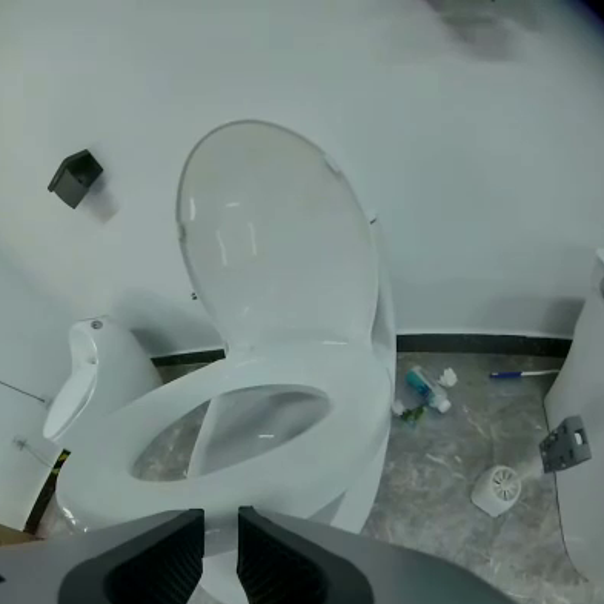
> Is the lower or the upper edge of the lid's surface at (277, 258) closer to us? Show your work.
Normal (right, down, forward): x=-0.20, y=0.40, z=-0.89
Result: upper
